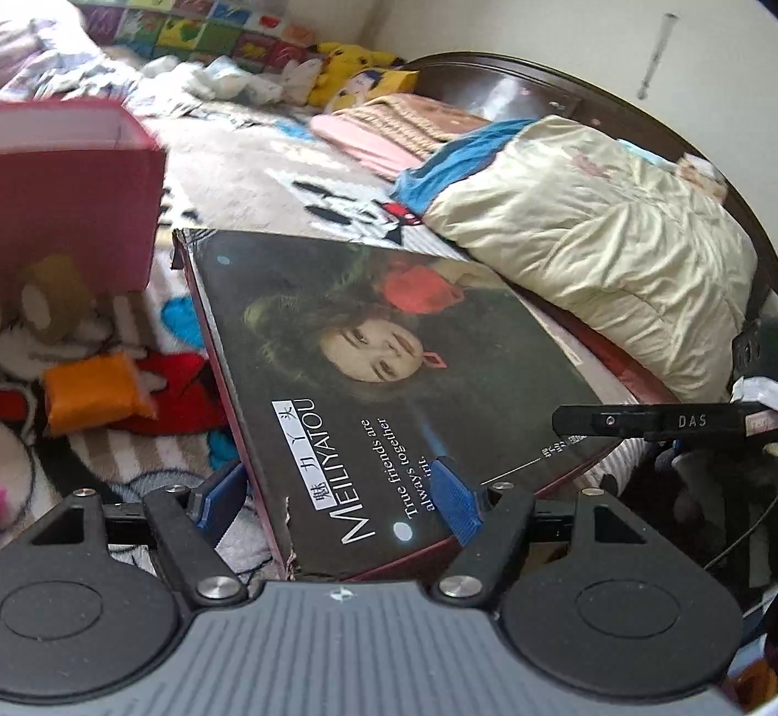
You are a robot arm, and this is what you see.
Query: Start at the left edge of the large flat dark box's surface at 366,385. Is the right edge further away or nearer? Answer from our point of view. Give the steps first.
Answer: Normal (right, down, forward): [0.38, -0.66, -0.65]
Result: further away
